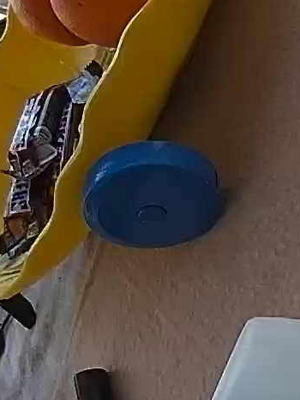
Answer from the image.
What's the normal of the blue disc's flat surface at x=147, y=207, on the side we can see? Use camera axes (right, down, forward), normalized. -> x=0.02, y=0.75, z=-0.66
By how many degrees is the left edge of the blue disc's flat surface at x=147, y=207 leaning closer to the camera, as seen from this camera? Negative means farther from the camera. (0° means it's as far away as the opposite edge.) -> 2
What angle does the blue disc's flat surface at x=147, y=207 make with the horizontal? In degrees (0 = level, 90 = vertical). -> 79°
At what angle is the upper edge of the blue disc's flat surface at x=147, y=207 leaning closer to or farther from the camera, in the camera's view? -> 49° closer
